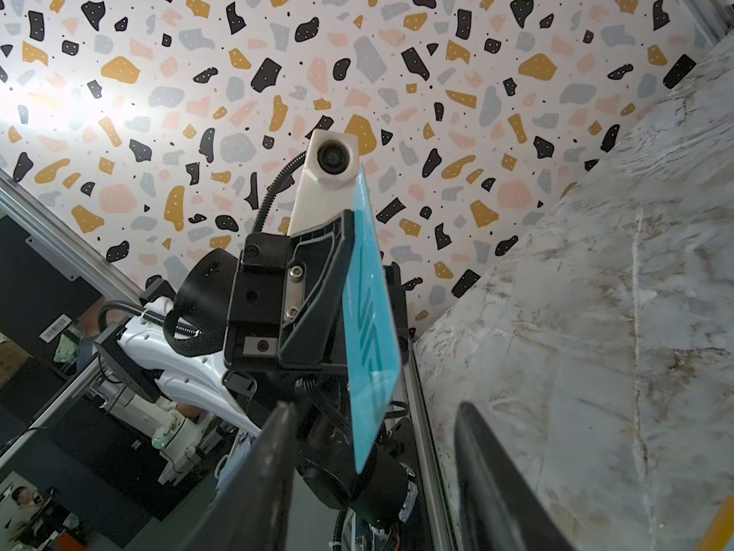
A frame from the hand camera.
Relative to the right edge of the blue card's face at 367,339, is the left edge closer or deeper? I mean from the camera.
Deeper

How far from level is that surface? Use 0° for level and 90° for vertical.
36 degrees

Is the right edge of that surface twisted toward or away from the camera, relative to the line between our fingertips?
Toward

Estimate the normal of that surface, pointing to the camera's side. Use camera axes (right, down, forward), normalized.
(-0.97, -0.08, -0.25)

